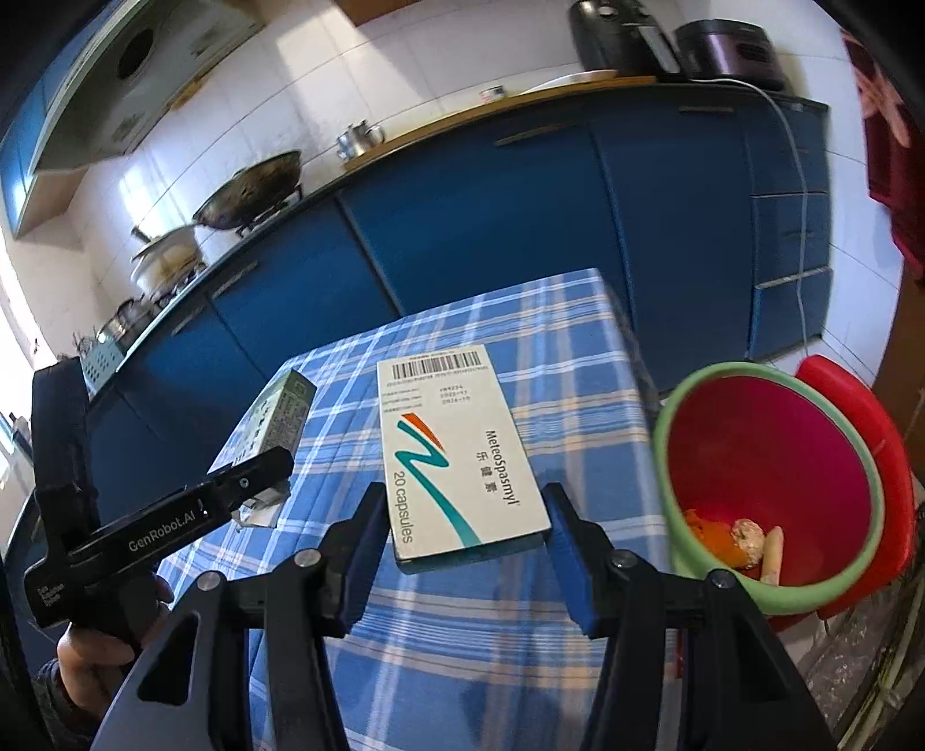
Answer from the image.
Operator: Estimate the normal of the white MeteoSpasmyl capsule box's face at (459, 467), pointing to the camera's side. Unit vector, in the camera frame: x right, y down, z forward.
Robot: (-0.04, -0.70, -0.71)
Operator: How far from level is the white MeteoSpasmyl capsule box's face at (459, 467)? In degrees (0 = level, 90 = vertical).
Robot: 21 deg
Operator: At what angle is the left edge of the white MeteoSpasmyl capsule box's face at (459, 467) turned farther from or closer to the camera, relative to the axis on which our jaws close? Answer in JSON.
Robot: {"direction": "farther", "degrees": 2}
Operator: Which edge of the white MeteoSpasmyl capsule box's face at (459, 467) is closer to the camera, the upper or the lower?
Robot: Lower
